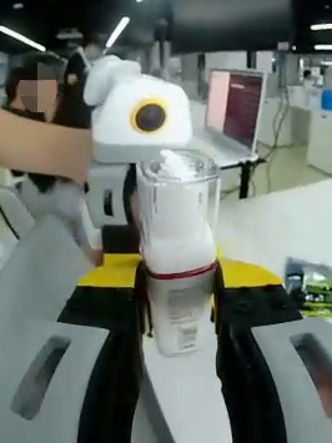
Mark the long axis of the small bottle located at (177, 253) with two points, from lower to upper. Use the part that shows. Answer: (180, 355) and (175, 150)
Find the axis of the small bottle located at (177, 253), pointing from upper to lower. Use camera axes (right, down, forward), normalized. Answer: x=0.03, y=0.91, z=0.42
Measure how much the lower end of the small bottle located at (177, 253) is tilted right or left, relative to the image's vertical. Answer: 2 degrees right
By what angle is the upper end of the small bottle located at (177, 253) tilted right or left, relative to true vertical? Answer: 1 degree left
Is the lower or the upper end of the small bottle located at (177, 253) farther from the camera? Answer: lower
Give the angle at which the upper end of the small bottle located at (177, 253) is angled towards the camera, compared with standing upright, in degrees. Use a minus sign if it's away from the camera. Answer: -7
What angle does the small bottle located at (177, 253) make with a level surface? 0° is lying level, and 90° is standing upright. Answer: 83 degrees
